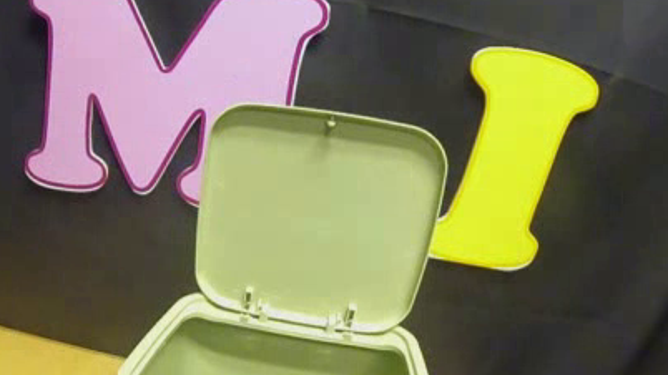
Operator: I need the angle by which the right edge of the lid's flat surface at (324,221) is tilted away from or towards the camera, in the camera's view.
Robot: 6 deg towards
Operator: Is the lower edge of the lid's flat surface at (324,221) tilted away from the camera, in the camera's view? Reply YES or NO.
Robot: YES
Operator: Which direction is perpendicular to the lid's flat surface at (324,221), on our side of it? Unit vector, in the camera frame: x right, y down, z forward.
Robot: x=-0.08, y=0.21, z=-0.97
